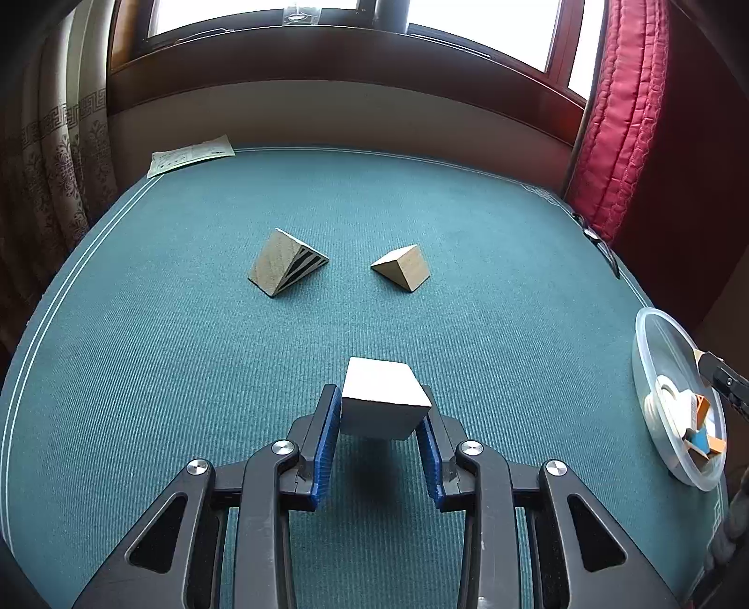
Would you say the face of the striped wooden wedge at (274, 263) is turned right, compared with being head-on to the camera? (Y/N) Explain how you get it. Normal (right, down, forward): x=-0.30, y=-0.12, z=-0.95
Result: N
